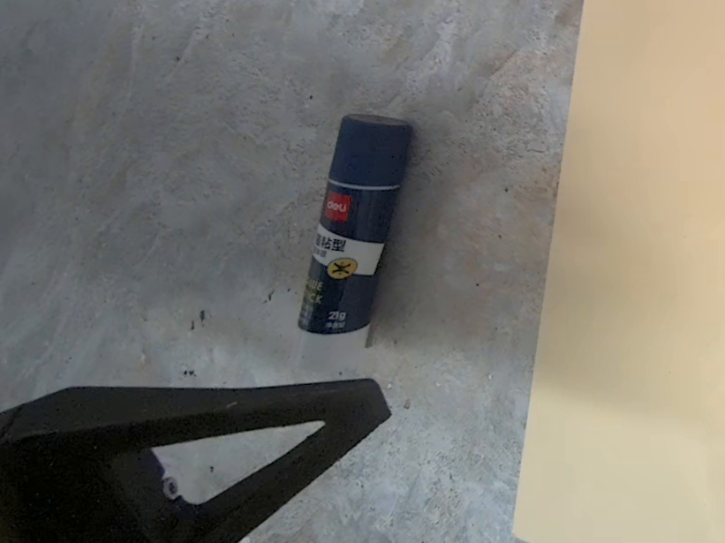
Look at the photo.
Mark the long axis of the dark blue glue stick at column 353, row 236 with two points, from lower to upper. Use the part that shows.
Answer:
column 319, row 370 and column 384, row 116
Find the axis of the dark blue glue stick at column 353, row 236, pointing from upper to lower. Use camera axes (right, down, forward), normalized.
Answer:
x=-0.14, y=0.94, z=0.30
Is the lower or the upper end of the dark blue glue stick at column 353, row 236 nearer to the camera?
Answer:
upper
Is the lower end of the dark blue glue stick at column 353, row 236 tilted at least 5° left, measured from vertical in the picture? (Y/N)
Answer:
Y
